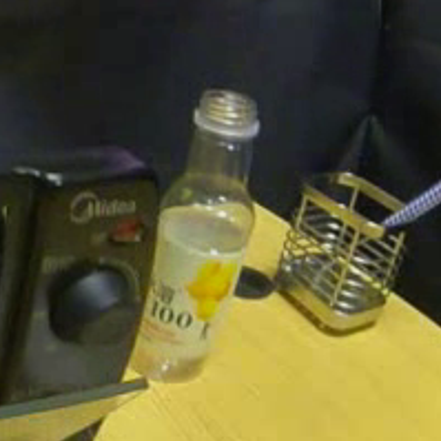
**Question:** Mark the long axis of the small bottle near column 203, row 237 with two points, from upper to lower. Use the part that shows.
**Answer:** column 222, row 90 and column 165, row 382

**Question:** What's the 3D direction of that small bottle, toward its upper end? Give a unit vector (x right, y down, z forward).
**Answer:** (0.17, -0.97, -0.19)

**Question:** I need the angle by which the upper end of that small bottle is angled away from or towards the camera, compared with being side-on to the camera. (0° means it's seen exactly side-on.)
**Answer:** towards by 13 deg

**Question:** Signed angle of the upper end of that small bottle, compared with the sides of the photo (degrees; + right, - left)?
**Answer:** 11

